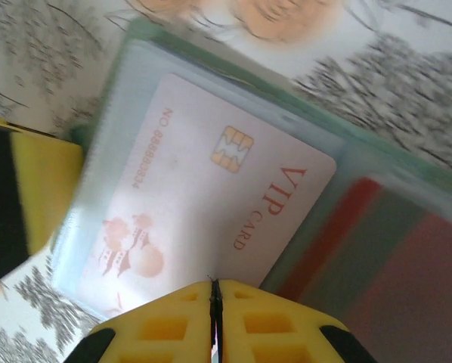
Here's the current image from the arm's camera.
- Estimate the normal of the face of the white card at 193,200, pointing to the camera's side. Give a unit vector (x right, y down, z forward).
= (-0.24, 0.15, -0.96)
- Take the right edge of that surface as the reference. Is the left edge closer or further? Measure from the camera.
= further
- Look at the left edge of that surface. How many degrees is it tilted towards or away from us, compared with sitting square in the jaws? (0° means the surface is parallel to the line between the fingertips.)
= away from us by 16°
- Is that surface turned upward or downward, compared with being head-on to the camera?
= downward
